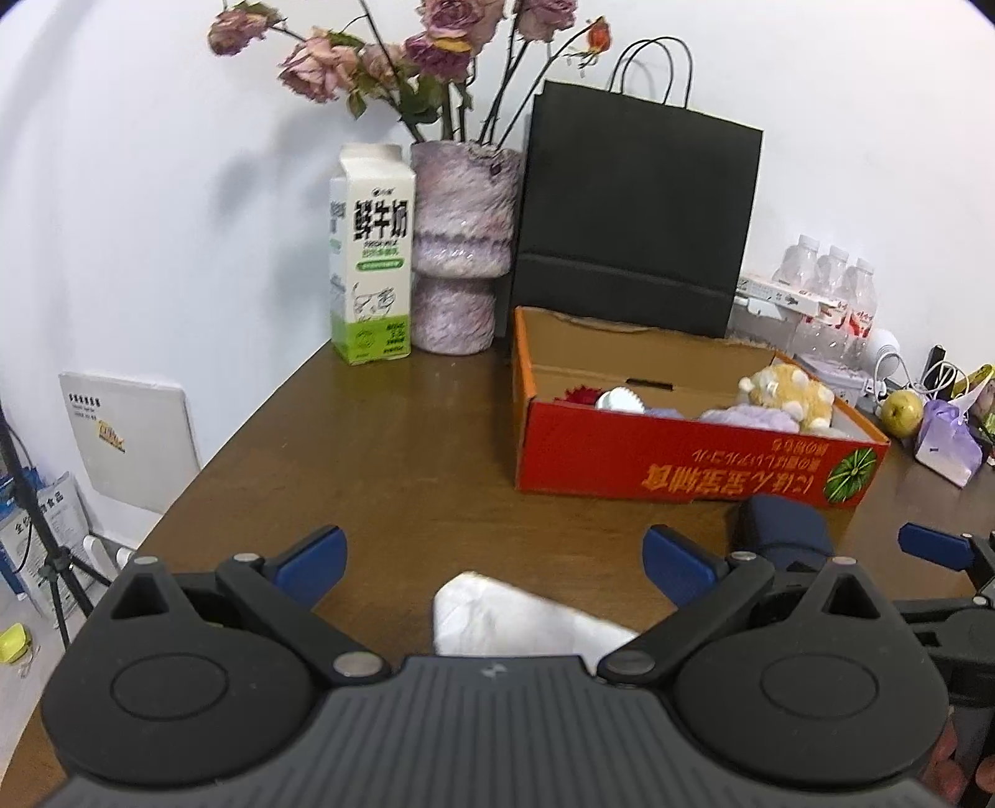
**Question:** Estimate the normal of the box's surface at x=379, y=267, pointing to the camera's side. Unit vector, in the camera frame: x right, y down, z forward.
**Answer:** [0.56, 0.41, -0.72]

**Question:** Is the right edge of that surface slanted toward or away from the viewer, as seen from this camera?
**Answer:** away

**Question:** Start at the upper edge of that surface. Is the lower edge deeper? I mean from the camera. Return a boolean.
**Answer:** true

